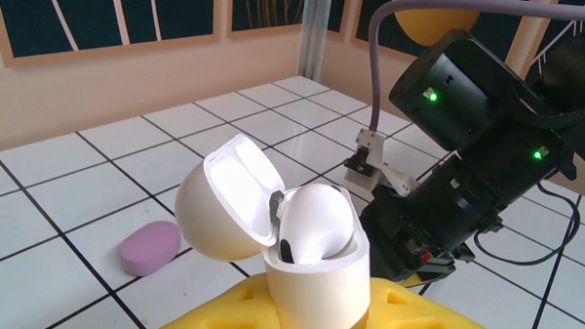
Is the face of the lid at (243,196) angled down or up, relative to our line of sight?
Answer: up
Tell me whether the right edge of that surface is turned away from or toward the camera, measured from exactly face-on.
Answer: away
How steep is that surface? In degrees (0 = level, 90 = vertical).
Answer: 43°
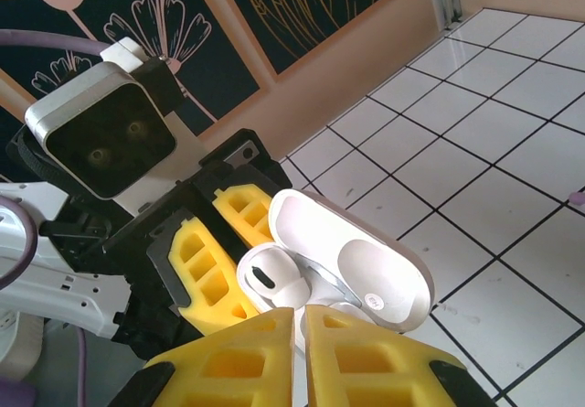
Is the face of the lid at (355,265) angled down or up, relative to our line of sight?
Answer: down
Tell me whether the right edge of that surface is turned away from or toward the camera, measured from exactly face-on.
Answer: toward
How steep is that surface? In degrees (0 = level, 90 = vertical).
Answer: 48°
